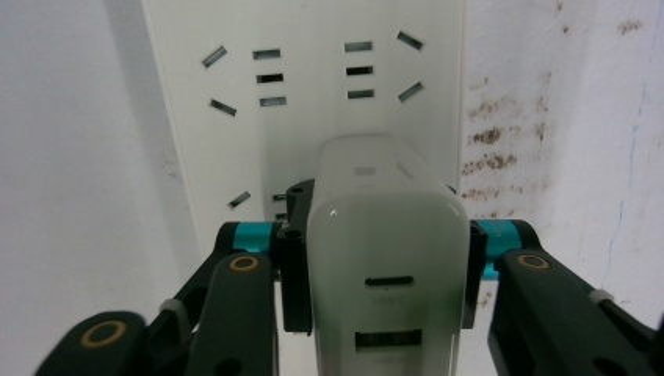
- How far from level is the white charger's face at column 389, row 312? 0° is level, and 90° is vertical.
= 2°
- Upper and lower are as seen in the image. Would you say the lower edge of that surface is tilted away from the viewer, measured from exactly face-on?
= yes
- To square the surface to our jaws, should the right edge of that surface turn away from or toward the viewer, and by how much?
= turn it toward the viewer by 2°
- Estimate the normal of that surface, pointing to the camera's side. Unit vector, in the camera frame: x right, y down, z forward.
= [0.03, 0.30, -0.95]
